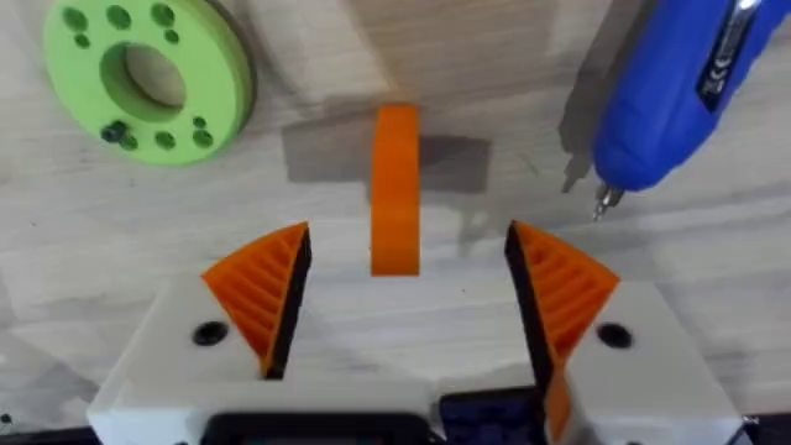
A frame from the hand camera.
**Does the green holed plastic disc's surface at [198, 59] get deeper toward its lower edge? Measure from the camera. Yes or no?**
Yes.

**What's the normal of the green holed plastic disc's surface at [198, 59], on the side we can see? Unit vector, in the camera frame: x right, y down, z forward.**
x=-0.03, y=0.57, z=-0.82

